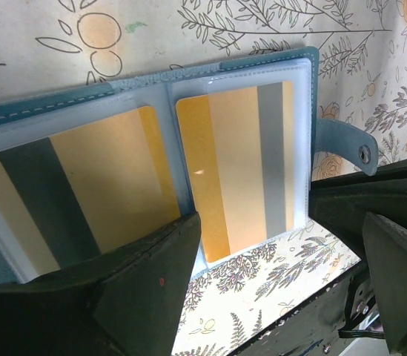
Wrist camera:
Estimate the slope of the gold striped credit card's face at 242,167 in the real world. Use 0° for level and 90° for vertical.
9°
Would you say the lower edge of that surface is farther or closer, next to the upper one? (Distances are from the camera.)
Farther
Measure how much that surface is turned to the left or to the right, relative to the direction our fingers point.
To the right by 36°
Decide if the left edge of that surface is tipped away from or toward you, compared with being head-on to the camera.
Toward me
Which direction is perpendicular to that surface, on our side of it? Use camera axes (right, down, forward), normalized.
(0.37, 0.39, -0.84)
